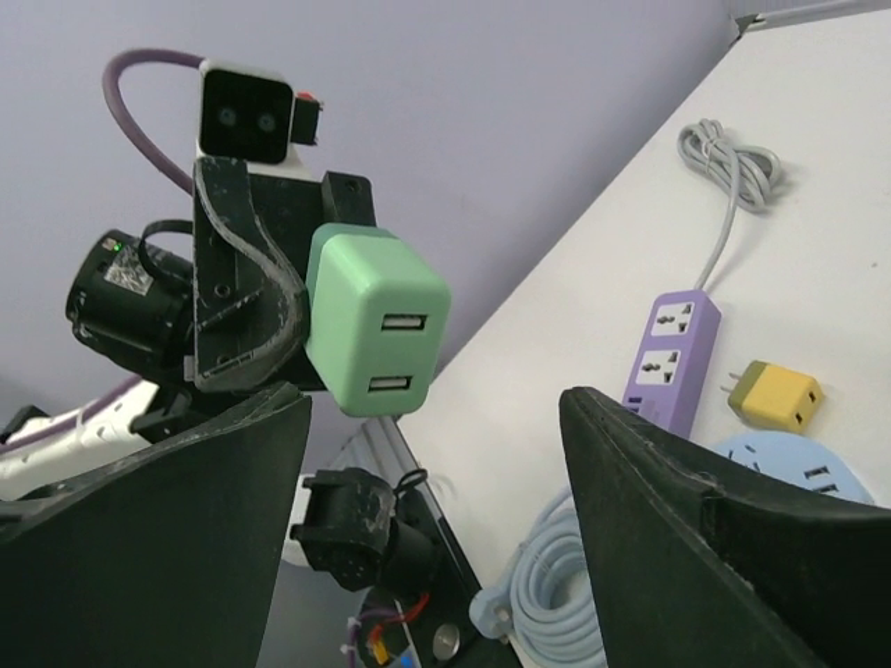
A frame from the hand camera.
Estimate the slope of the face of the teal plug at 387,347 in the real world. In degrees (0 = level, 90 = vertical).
81 degrees
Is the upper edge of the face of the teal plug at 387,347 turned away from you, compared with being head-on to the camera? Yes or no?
no
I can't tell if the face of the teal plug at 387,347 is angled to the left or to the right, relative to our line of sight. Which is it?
right
